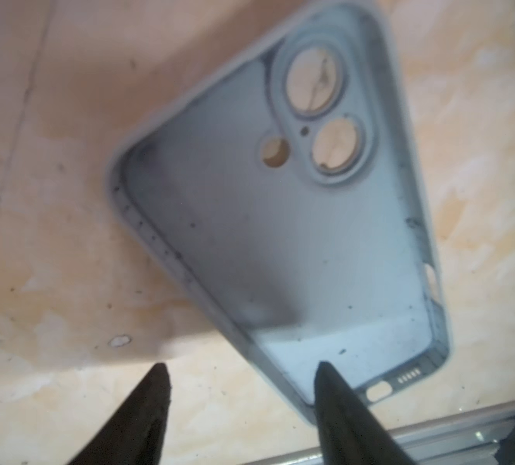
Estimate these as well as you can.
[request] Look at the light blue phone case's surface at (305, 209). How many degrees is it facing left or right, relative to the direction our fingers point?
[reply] 8 degrees right.
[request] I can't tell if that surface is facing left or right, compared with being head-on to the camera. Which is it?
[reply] Right.
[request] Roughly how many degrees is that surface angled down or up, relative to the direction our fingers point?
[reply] 1 degree down.
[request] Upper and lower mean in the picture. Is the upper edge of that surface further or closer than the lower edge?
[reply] Closer.
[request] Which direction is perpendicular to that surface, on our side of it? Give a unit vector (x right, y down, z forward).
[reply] x=0.21, y=0.46, z=-0.86
